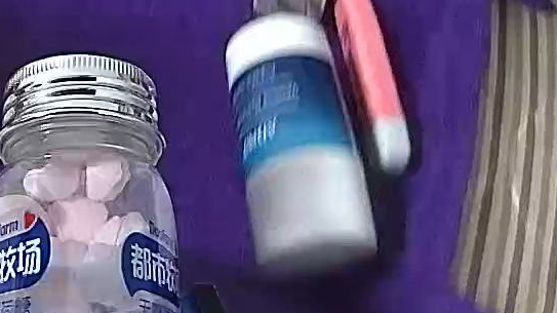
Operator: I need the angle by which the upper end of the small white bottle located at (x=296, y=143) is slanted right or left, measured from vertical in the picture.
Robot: Left by 10°
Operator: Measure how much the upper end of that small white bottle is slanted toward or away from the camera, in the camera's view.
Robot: Away by 26°
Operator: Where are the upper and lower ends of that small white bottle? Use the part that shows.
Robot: (x=269, y=15) and (x=317, y=273)
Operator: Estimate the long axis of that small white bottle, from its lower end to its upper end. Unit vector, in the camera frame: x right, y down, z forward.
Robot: [-0.15, -0.90, 0.41]
